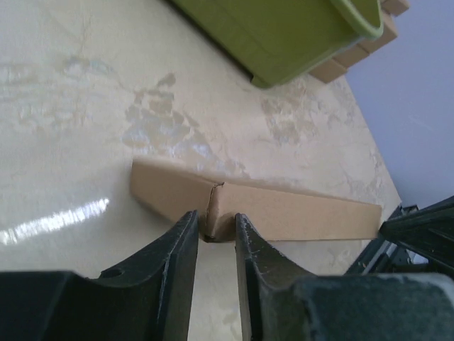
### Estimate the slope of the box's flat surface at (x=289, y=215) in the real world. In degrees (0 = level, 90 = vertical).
18°.

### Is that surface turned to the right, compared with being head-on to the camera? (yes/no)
Yes.

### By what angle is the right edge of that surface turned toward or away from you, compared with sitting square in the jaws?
Away from me by 37°.

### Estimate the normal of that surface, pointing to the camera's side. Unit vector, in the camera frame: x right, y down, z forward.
x=0.60, y=-0.01, z=-0.80

